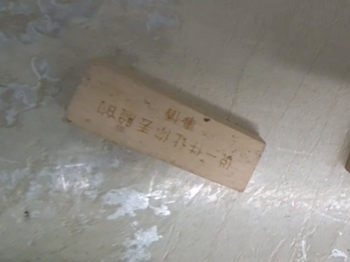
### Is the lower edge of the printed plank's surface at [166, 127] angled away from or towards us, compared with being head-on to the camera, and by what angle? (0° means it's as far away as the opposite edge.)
Away from us by 13 degrees

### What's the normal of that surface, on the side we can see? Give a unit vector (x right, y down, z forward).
[-0.01, 0.24, -0.97]

